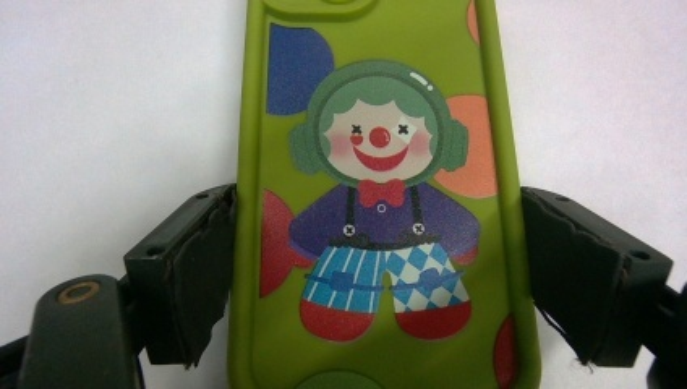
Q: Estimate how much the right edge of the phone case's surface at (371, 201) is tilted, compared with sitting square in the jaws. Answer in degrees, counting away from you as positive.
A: 0
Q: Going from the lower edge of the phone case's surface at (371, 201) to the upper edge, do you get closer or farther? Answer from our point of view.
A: farther
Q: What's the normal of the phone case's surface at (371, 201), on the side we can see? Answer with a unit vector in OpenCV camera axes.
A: (0.00, -0.23, -0.97)
